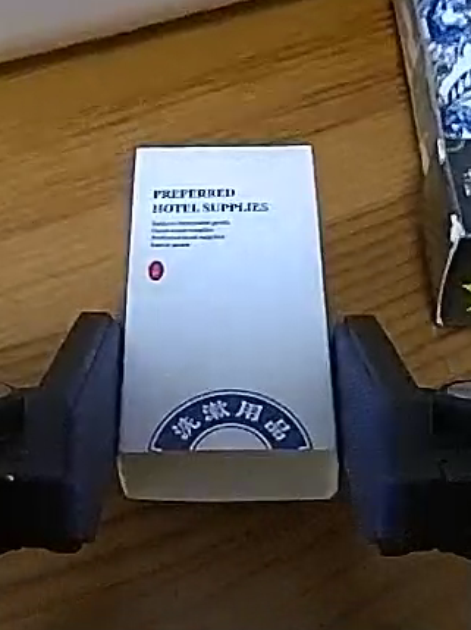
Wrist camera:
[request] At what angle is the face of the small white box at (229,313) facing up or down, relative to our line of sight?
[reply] 37 deg up
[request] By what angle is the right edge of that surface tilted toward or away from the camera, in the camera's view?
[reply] 4 deg toward the camera
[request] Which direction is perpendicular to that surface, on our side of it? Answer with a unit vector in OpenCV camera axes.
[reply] [-0.05, -0.60, -0.80]
